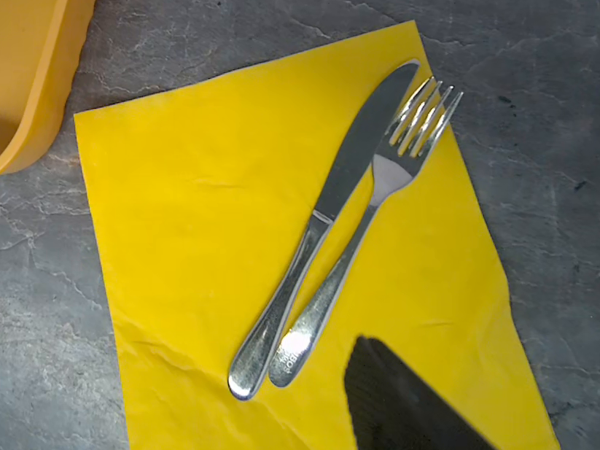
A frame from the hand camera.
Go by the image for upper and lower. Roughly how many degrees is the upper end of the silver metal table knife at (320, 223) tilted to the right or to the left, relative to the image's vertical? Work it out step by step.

Ends: upper (403, 56); lower (235, 396)
Result: 26 deg to the right

